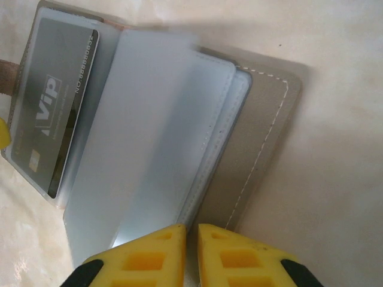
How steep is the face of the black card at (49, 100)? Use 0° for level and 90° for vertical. 4 degrees
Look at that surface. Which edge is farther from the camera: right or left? the left edge
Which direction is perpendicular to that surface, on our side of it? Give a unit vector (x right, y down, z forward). [-0.49, -0.02, -0.87]
